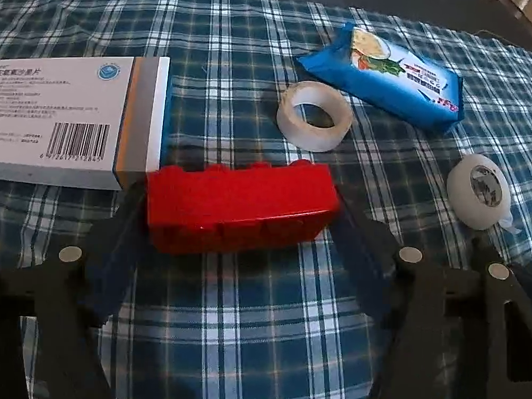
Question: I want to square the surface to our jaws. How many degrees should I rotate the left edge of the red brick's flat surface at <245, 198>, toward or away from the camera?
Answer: Turn it away from the camera by 3°

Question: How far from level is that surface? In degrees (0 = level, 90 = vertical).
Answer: 4°

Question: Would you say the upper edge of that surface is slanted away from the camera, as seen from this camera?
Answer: Yes

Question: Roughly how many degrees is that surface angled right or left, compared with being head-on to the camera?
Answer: Right by 6°

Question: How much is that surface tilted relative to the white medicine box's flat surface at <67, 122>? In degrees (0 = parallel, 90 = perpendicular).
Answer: 4°

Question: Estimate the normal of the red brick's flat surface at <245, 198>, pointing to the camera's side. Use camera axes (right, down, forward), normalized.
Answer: [0.14, -0.45, -0.88]

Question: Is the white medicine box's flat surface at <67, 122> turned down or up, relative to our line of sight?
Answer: Up

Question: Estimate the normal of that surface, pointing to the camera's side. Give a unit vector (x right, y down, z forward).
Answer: [0.18, -0.40, -0.90]

